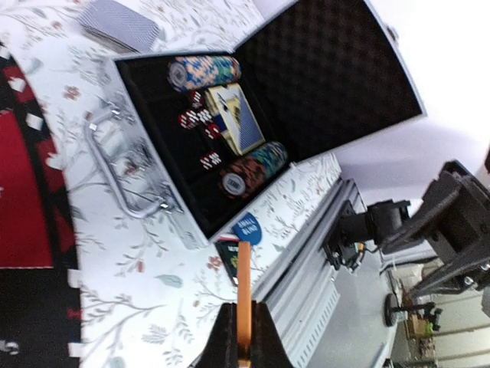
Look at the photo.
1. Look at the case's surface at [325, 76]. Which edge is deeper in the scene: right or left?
the left edge
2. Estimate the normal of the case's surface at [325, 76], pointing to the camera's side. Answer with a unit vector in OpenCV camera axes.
[-0.60, 0.41, -0.69]
